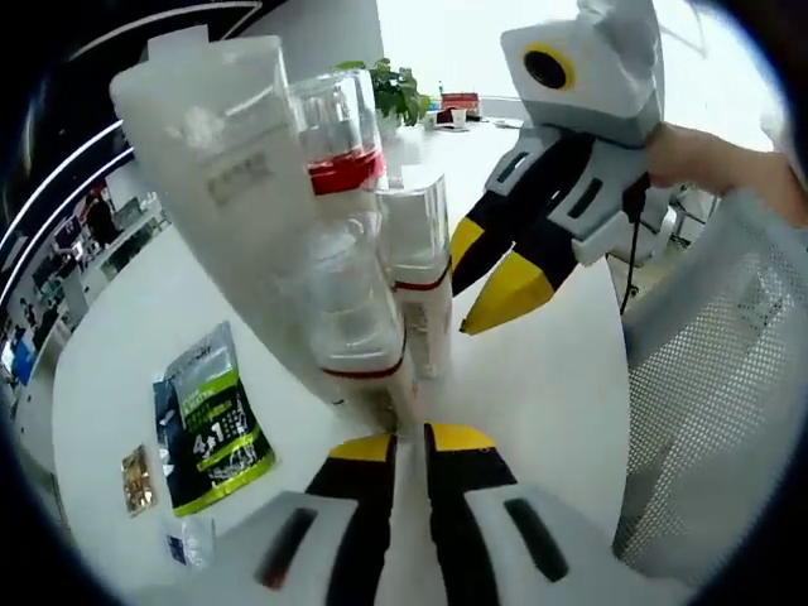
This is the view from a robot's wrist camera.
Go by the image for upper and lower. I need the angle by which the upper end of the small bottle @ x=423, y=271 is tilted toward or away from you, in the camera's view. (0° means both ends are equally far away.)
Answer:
43° toward me
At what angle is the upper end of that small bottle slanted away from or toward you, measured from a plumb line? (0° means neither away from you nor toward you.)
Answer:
3° away from me
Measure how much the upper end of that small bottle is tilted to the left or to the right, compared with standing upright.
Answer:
0°
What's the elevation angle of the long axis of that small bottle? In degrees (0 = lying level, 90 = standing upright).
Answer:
87°
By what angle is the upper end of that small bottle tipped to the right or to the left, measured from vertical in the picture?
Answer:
5° to the left
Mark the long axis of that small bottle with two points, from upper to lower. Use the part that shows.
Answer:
x=412, y=166 and x=432, y=378
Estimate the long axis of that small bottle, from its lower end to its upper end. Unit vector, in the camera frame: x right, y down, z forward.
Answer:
(-0.12, -0.74, -0.66)
